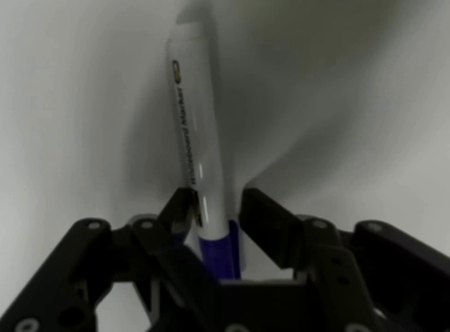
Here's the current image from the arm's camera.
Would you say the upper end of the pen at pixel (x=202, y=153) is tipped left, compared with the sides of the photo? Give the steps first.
Ends: upper (x=182, y=24); lower (x=221, y=279)
Result: Yes.
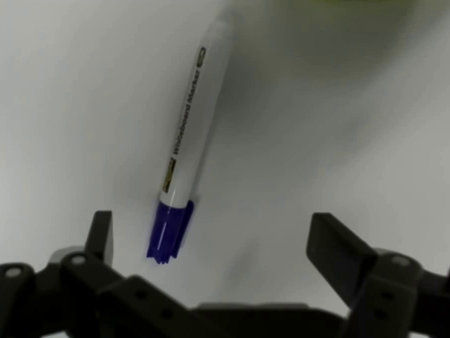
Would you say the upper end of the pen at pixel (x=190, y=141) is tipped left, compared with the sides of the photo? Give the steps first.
Ends: upper (x=224, y=6); lower (x=159, y=263)
Result: No.
